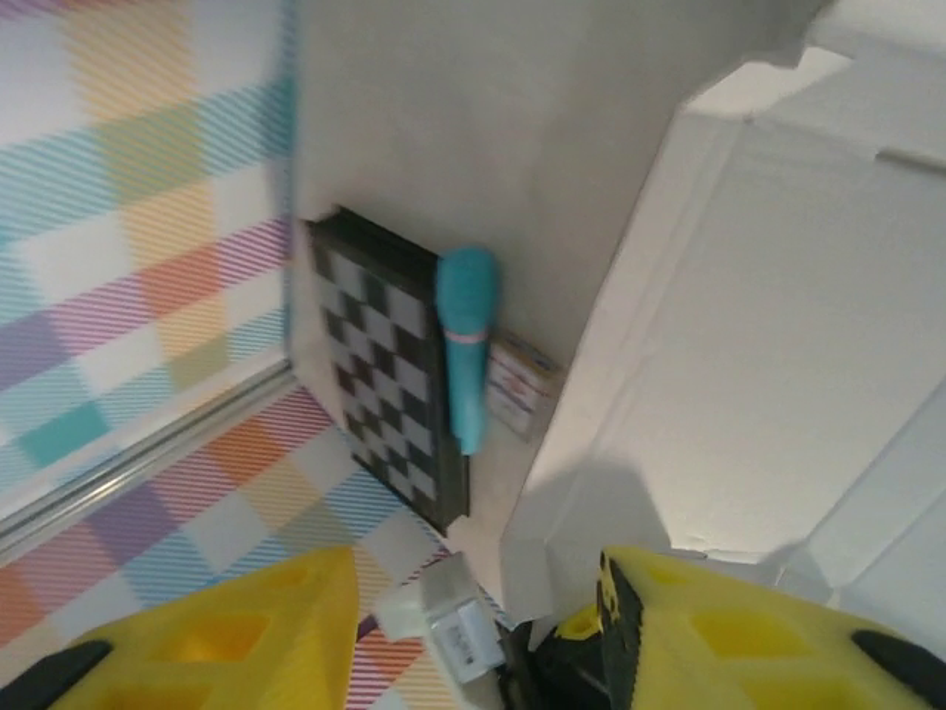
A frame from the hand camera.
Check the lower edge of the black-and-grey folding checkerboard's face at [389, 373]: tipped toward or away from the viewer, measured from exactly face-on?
Away from the viewer.
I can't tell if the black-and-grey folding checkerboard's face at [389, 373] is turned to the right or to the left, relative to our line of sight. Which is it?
To the left.
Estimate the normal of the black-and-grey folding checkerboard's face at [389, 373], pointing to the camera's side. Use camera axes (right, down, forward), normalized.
[-0.68, 0.48, -0.55]
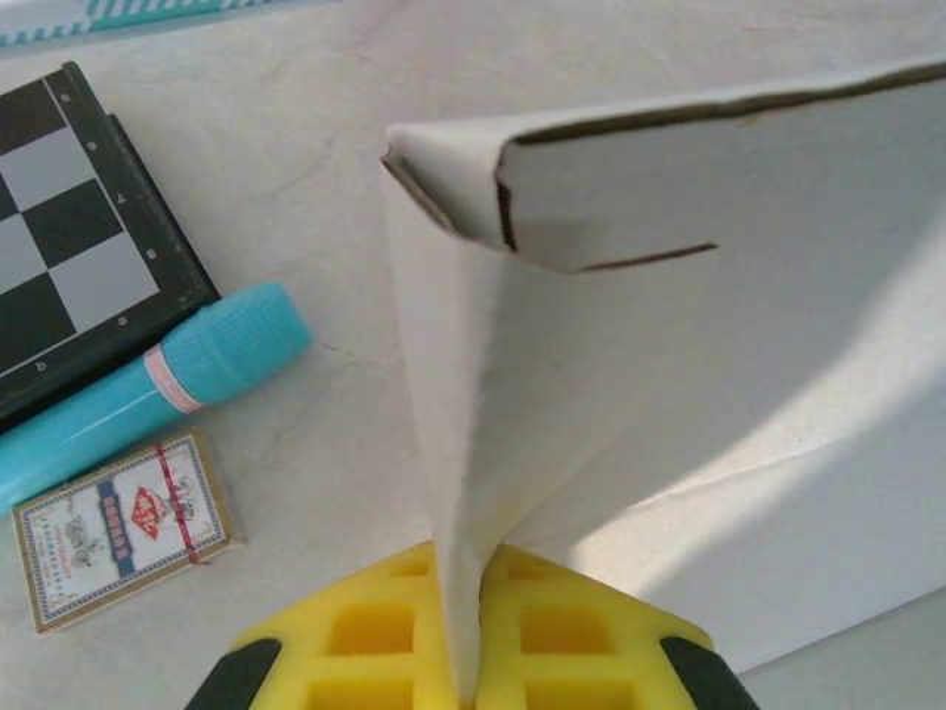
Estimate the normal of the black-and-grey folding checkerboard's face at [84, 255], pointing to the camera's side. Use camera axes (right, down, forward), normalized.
[0.01, -0.35, -0.94]
